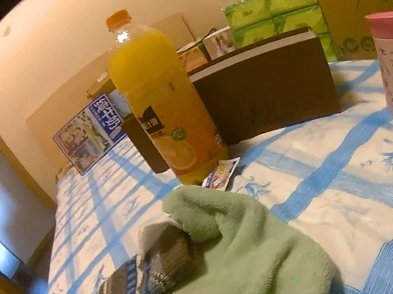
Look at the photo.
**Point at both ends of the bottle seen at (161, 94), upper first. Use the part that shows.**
(118, 11) and (209, 178)

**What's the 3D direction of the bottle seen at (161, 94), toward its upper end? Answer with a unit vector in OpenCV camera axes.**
(-0.48, -0.84, -0.23)

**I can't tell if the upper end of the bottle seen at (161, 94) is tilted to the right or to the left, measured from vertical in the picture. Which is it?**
left

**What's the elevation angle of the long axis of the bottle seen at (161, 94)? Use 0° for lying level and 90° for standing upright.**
83 degrees

